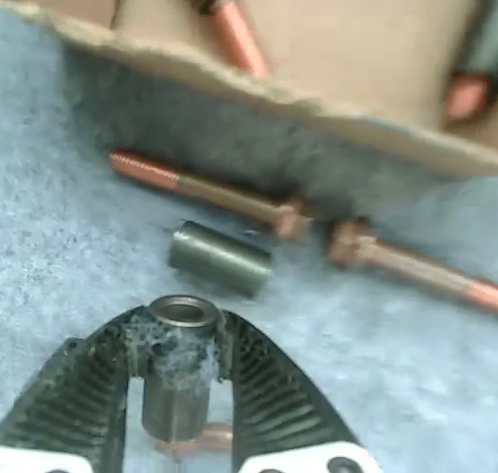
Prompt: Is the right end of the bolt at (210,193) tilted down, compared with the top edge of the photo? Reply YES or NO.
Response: YES

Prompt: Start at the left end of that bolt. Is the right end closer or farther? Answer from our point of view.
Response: closer

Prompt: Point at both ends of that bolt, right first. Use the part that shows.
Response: (311,226) and (109,158)

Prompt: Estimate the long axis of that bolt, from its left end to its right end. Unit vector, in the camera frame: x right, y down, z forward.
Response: [0.93, 0.33, -0.14]

